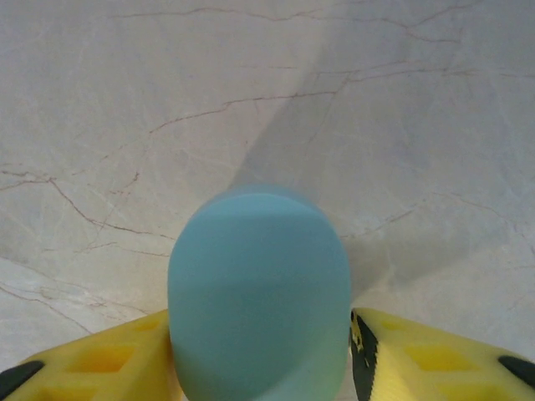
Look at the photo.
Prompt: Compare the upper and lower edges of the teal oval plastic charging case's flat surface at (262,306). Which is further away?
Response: lower

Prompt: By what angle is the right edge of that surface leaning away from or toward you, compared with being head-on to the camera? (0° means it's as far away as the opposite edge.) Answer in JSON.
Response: {"direction": "toward", "degrees": 1}

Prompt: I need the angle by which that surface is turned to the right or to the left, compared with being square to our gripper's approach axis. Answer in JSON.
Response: {"direction": "none", "degrees": 0}

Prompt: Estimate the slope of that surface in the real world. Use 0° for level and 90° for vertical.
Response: 5°

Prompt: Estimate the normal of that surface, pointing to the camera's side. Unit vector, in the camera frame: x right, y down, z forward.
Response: (0.00, 0.11, -0.99)

